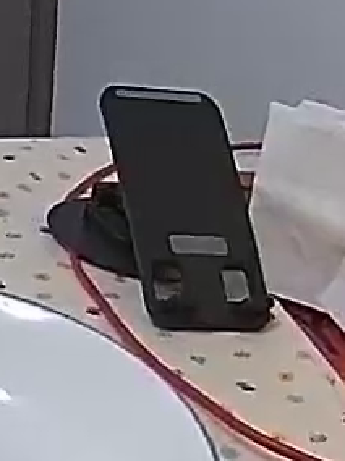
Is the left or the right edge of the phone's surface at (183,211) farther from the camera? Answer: The right edge
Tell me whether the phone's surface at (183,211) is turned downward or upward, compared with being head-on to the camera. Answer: Upward
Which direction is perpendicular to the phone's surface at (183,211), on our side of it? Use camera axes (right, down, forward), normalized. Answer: x=0.41, y=-0.46, z=-0.79
